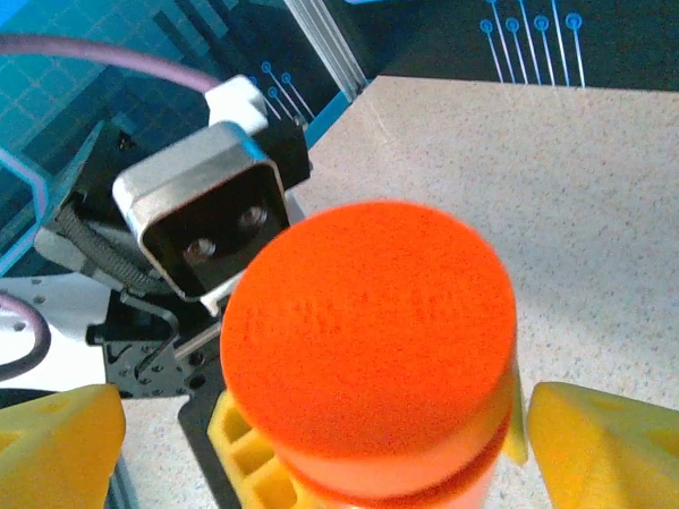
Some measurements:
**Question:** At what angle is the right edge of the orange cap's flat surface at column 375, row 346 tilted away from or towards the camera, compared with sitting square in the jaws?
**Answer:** 15° towards the camera

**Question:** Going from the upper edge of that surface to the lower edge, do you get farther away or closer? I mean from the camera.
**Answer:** closer

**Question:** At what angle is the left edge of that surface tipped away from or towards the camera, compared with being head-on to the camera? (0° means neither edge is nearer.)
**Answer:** 11° away from the camera

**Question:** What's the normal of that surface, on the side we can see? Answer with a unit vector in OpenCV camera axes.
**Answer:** (-0.24, -0.59, -0.77)

